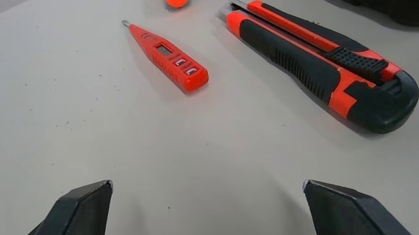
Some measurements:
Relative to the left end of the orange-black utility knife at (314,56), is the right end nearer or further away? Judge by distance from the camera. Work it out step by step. Ends: right (411,115); left (224,3)
Axis, left to right (right, down, forward): (0.50, 0.55, -0.67)
Result: Nearer.
